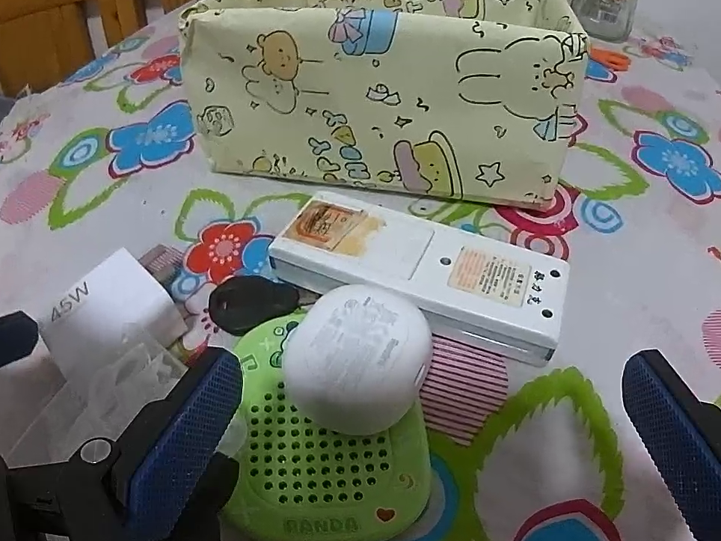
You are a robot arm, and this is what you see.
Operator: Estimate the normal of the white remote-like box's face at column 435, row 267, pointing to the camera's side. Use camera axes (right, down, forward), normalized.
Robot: [-0.01, -0.68, -0.73]
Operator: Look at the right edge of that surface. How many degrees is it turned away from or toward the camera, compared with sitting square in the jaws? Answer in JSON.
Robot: {"direction": "away", "degrees": 5}
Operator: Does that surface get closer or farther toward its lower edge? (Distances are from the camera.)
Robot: Closer
